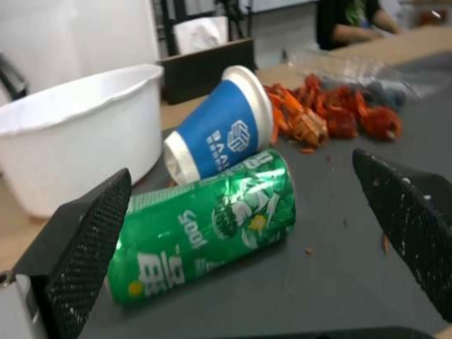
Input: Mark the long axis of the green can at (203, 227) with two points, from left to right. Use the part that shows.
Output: (106, 269) and (294, 188)
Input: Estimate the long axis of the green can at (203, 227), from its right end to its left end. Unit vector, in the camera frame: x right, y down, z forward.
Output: x=-0.94, y=0.28, z=-0.21
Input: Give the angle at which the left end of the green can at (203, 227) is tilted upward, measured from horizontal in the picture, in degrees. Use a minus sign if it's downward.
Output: -23
